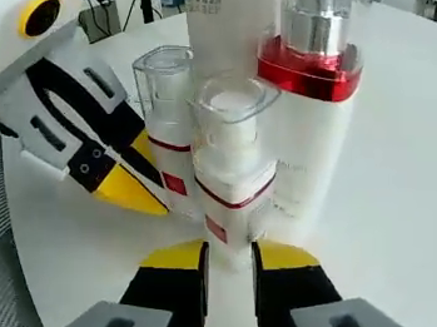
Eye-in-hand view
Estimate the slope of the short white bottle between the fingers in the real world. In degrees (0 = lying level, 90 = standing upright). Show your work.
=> Ends: upper (230,76); lower (237,267)
Axis, lower to upper (right, down, forward): [-0.06, -0.78, -0.62]
Up: [-0.08, -0.69, -0.72]
Result: 82°
